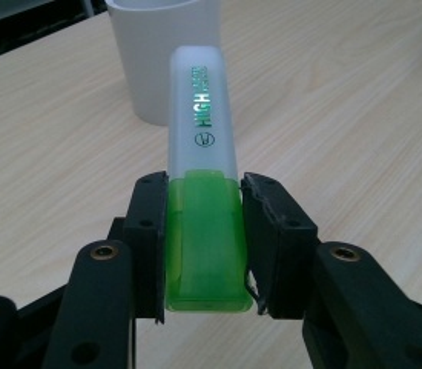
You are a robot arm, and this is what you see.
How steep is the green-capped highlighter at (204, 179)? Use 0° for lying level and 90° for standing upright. 10 deg.
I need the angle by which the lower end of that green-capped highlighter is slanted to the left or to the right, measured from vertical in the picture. To the right by 1 deg.
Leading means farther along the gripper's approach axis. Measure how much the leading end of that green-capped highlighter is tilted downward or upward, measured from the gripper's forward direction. Upward by 39 deg.
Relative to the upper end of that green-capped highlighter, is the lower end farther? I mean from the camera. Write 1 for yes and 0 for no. 0
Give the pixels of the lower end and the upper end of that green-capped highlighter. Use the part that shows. (207, 311) and (200, 45)
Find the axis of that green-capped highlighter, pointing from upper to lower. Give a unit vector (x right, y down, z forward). x=0.03, y=0.83, z=-0.55
